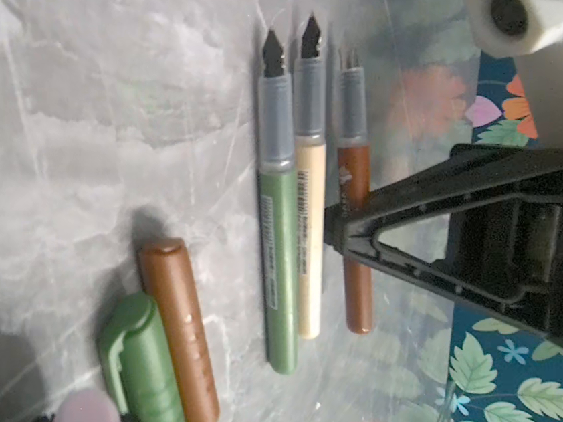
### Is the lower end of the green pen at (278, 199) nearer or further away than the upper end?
Further away.

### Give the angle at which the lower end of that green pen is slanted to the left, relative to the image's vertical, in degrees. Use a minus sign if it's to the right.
-1

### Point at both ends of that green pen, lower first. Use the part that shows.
(282, 373) and (274, 29)

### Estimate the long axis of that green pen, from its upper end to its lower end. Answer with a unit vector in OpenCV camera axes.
(0.01, 0.94, 0.35)

